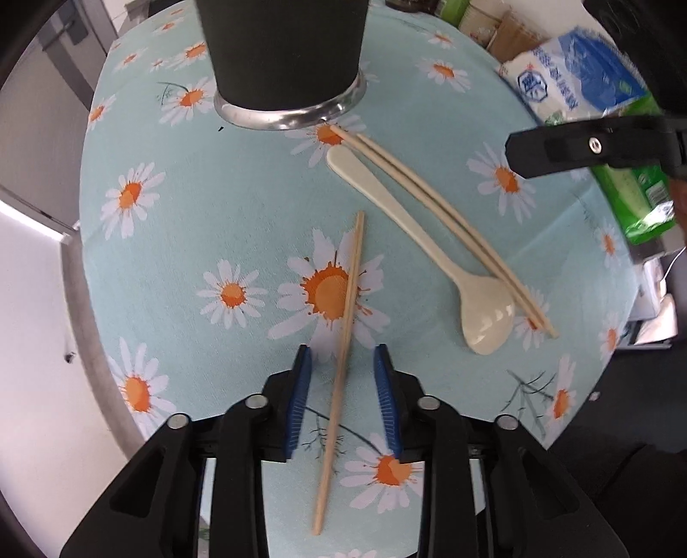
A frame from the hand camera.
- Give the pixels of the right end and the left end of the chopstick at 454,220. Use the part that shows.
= 554,339 and 332,123
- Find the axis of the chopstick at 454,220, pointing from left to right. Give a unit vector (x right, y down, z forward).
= x=0.73, y=0.68, z=-0.07
